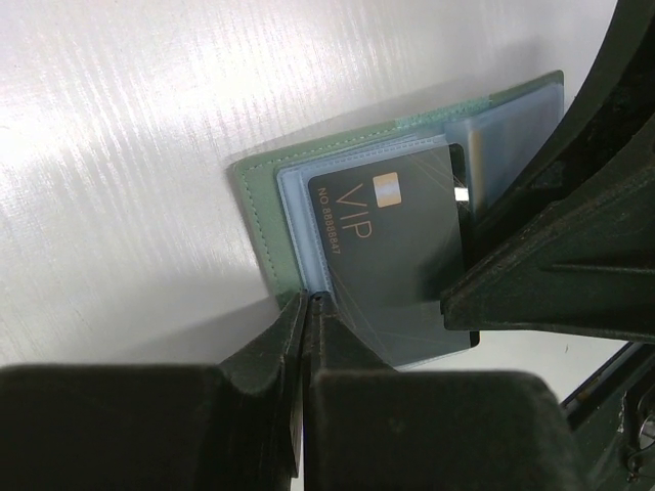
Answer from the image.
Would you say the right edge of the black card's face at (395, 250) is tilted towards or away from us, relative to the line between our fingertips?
Away from us

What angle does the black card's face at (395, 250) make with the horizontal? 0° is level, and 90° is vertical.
21°

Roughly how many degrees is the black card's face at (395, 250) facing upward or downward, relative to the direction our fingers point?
Upward by 33°

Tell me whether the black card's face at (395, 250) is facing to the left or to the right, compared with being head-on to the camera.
To the right

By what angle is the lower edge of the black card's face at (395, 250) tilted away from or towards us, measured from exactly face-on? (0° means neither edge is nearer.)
Away from us by 17°

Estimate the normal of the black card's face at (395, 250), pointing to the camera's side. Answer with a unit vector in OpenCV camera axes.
[0.17, 0.27, -0.95]

